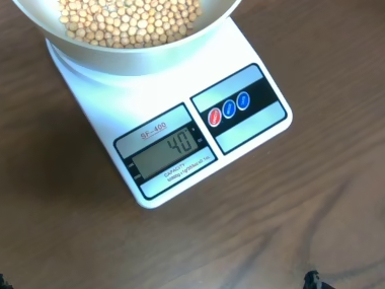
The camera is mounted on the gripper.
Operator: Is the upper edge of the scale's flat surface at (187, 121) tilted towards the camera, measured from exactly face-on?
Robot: No
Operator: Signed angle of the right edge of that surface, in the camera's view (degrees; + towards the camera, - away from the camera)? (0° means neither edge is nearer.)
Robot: -12
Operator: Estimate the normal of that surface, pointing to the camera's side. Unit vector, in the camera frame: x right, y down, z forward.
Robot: (0.21, -0.20, -0.96)
